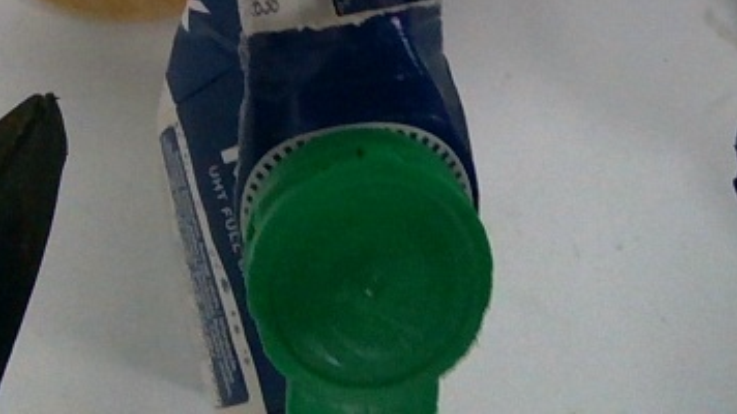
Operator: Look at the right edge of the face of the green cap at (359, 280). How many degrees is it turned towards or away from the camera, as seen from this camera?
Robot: Away by 4 deg
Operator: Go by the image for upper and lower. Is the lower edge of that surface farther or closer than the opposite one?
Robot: Farther
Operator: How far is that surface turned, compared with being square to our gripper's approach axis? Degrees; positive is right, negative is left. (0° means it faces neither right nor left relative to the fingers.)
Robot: 0
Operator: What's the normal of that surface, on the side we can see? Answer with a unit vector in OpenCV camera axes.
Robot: [0.07, 0.34, -0.94]
